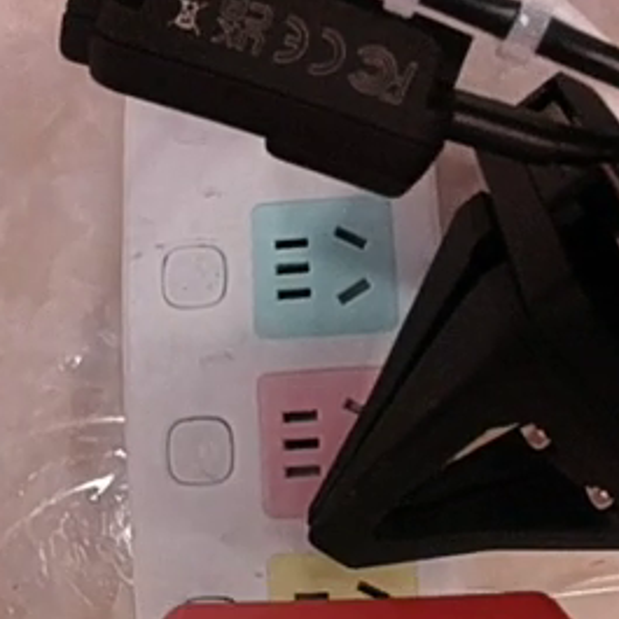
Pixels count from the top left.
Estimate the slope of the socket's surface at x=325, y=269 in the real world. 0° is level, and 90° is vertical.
1 degree
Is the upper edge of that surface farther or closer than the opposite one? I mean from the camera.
farther
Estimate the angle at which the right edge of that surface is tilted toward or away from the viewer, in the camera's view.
toward the viewer by 1 degree
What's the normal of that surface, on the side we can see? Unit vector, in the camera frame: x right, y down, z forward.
x=-0.04, y=-0.23, z=-0.97
